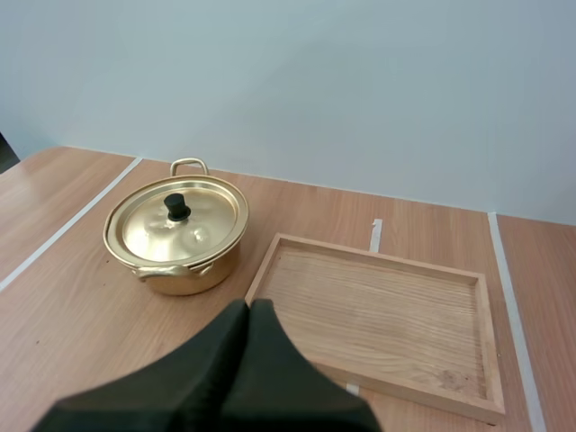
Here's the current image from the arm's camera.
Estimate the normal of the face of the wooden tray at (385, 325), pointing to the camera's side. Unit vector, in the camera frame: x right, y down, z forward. [-0.03, -0.74, -0.67]
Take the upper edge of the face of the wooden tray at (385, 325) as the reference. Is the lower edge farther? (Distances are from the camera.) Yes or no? no
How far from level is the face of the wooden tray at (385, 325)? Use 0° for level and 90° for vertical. 0 degrees
